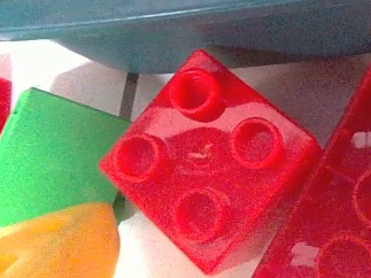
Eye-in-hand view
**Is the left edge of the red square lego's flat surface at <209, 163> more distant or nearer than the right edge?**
More distant.

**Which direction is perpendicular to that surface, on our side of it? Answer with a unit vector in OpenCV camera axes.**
x=-0.34, y=-0.13, z=-0.93

